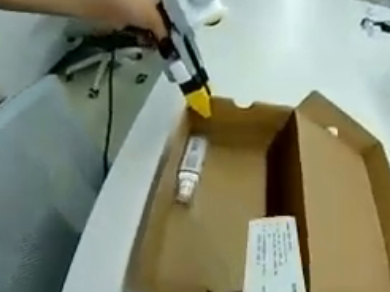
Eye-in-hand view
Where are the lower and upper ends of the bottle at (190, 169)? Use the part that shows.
(182, 202) and (199, 137)
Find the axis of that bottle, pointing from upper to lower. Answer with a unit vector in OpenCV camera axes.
x=-0.19, y=0.70, z=-0.69
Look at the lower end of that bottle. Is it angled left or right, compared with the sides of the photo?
left
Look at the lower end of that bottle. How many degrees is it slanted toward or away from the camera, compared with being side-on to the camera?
40 deg toward the camera
